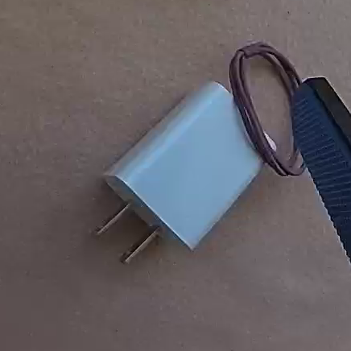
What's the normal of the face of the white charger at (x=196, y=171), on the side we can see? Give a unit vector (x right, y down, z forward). x=0.40, y=0.03, z=-0.92
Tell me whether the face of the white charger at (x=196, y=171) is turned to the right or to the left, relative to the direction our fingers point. right
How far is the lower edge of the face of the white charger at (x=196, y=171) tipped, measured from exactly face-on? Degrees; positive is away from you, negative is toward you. 1
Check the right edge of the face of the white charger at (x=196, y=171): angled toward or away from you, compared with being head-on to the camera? away
